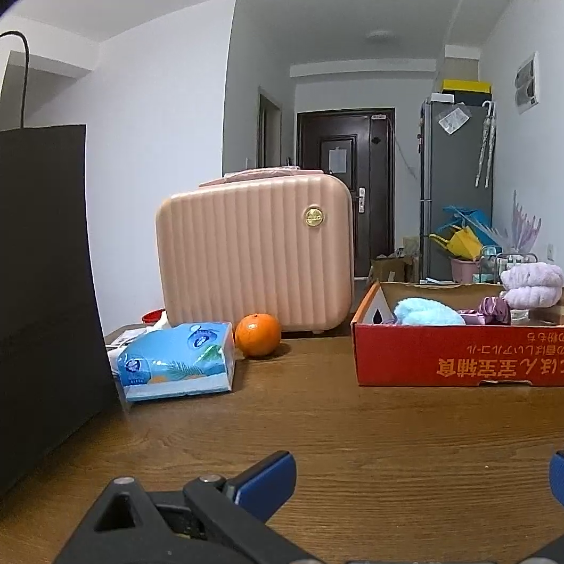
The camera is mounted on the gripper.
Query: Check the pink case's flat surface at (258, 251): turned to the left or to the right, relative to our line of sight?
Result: To the left
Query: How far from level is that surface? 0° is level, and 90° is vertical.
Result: 89 degrees
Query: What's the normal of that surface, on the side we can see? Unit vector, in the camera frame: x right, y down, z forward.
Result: x=-0.20, y=0.19, z=-0.96
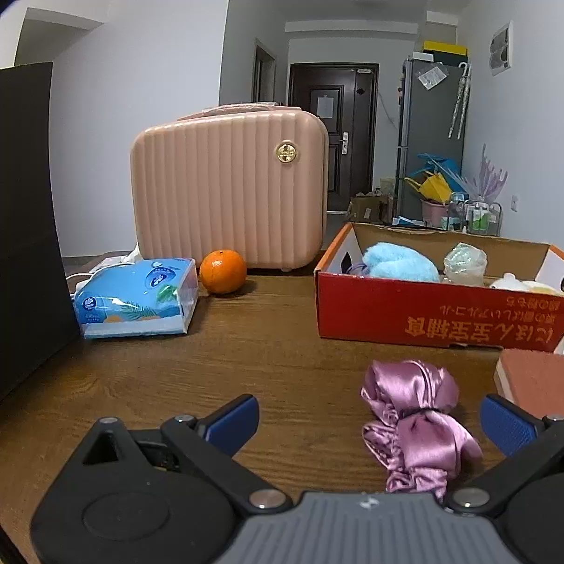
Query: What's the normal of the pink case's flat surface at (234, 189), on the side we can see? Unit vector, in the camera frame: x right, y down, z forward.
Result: x=-0.17, y=0.38, z=-0.91
